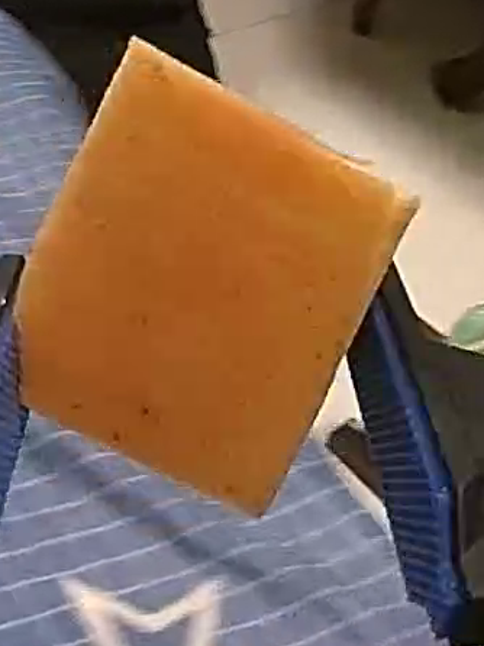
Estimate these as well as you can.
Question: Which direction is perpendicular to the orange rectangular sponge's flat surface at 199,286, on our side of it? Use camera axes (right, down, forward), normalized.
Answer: [-0.14, 0.15, -0.98]

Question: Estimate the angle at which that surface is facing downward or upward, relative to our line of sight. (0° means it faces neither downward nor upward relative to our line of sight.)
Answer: 6 degrees downward.

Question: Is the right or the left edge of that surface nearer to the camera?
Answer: The right edge.

